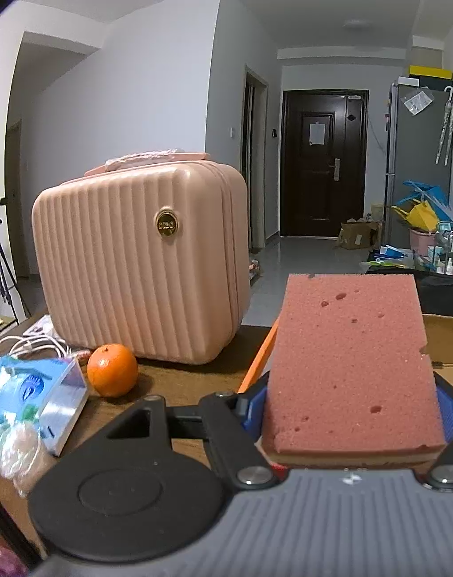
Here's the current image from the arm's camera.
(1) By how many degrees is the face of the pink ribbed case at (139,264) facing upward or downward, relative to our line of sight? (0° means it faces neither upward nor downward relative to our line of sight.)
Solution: 20° downward
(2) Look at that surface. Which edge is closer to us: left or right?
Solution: the right edge
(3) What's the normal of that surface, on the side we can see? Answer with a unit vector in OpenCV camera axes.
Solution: (-0.34, 0.34, -0.88)
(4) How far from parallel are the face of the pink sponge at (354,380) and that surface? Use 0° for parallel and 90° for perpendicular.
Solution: 66°
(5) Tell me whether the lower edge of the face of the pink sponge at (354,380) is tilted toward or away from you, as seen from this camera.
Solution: toward me
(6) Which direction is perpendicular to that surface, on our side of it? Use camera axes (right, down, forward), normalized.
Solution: (-0.25, -0.72, -0.65)
